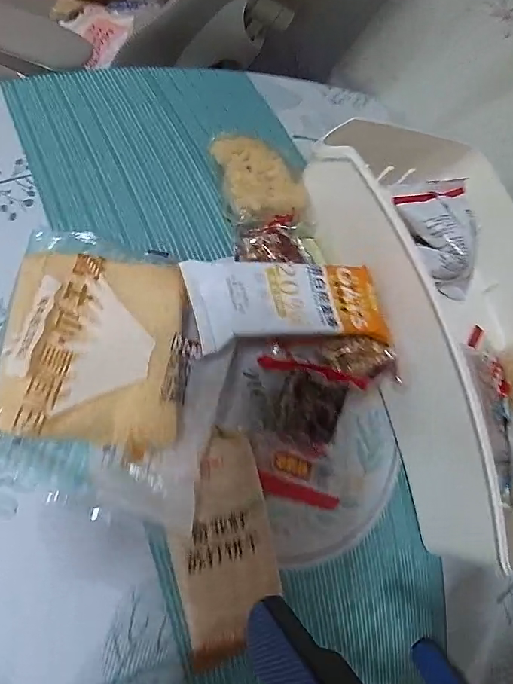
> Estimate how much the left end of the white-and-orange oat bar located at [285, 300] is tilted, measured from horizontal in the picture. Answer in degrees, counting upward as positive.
-2
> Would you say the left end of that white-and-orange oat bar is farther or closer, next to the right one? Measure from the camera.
closer
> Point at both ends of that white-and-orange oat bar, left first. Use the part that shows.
[184, 306] and [386, 300]
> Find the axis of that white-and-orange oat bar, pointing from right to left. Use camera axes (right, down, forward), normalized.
[-0.91, 0.09, -0.40]
